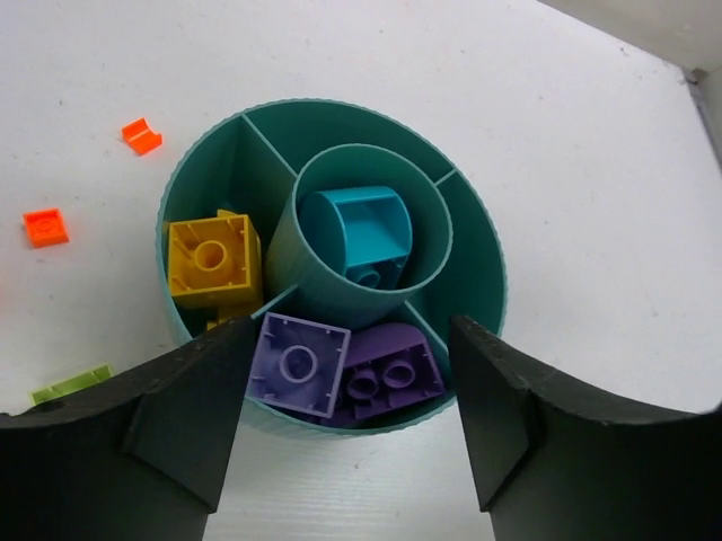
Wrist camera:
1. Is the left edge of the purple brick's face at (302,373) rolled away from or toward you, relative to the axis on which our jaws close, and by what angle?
toward by 15°
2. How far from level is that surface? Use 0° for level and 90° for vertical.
7°
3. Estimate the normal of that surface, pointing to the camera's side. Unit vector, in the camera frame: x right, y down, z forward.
(0.25, -0.34, -0.91)
